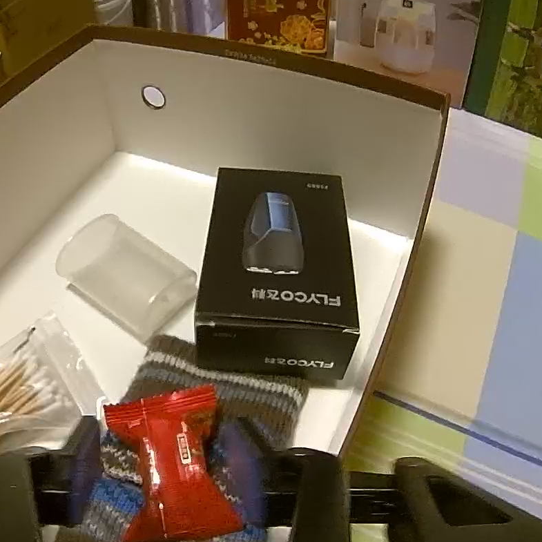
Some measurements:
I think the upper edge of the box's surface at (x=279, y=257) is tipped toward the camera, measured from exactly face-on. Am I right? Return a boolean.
false
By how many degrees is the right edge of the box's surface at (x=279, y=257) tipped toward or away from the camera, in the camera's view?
6° away from the camera
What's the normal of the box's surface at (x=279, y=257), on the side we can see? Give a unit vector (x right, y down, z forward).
(0.06, -0.70, -0.71)
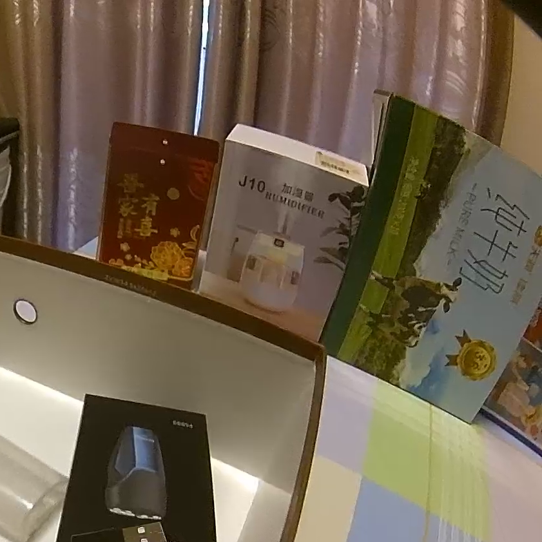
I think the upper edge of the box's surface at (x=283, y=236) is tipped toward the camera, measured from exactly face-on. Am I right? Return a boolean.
true
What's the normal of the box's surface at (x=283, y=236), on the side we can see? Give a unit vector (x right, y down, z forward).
(-0.12, 0.36, -0.92)
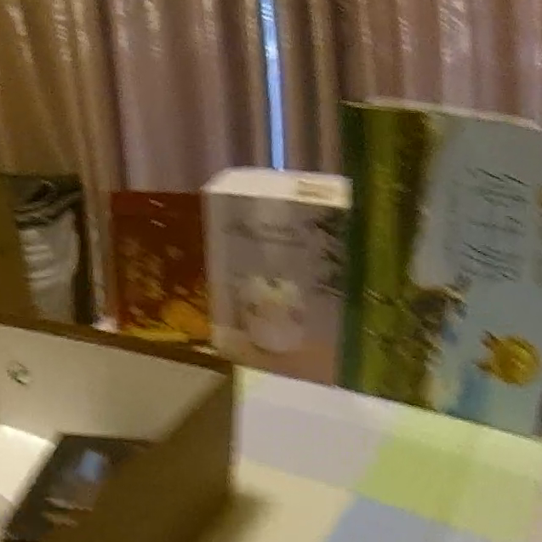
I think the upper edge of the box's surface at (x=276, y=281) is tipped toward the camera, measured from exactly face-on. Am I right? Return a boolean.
true
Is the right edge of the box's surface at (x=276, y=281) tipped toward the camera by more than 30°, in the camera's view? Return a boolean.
false
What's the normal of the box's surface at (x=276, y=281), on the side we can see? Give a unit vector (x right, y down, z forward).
(-0.33, 0.30, -0.90)
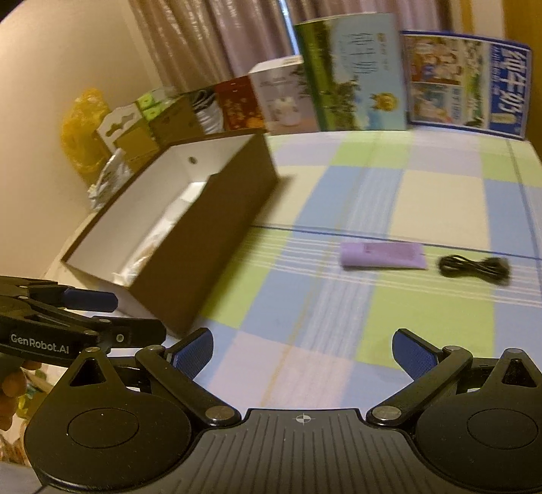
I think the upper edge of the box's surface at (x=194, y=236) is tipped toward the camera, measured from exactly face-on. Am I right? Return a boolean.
true
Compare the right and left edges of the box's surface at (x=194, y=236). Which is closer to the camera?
the left edge
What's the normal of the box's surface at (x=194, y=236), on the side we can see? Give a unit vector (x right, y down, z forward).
(0.88, 0.13, -0.46)
